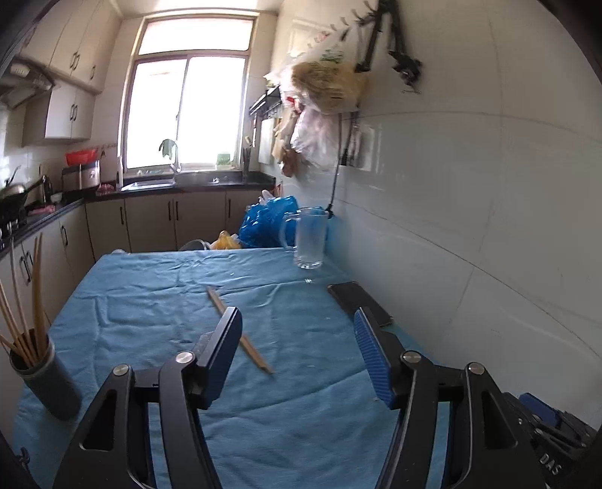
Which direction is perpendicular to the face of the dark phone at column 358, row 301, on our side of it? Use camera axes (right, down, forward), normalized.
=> x=0.04, y=-0.92, z=-0.39
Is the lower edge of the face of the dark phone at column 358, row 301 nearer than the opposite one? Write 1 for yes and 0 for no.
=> 1
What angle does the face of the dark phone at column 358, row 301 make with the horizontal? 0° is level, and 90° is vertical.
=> 4°
